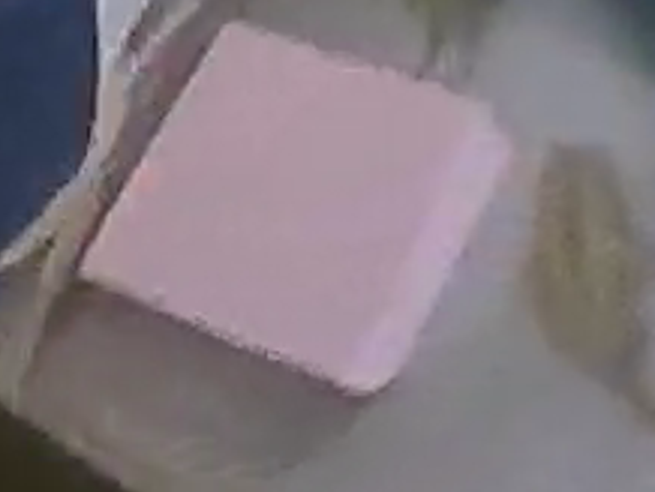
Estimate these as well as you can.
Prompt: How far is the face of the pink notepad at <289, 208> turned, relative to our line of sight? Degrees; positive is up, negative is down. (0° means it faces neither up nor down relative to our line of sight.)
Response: 26

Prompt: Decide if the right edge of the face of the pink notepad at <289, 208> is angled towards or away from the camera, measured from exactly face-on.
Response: towards the camera

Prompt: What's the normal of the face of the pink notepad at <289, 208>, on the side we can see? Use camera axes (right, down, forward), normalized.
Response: (-0.26, -0.40, -0.88)

